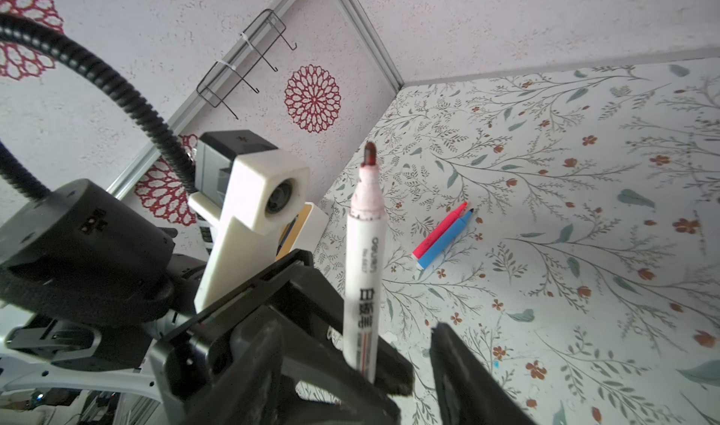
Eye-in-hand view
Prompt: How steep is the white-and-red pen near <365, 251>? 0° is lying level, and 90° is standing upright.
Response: 42°

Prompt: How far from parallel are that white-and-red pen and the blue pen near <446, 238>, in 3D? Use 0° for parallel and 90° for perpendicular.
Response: 44°

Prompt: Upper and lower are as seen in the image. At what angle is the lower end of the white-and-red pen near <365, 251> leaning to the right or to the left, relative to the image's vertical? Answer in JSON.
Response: {"direction": "left", "degrees": 4}

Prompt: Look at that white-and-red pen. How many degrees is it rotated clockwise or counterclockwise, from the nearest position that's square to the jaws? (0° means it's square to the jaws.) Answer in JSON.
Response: {"direction": "CW", "degrees": 3}

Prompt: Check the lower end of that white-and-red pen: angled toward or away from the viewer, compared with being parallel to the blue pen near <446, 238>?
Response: Away

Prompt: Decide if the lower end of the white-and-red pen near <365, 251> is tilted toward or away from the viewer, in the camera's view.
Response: Away

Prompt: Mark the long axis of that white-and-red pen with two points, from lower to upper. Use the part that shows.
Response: <357, 381> and <371, 142>

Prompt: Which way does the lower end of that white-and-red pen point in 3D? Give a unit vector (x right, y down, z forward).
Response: [-0.05, 0.93, 0.35]

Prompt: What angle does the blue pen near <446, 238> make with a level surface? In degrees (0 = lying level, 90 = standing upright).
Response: 1°

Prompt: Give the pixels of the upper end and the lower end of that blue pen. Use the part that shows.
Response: <474, 209> and <420, 266>

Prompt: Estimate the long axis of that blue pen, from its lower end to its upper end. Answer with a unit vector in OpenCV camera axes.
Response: [0.71, -0.70, -0.07]

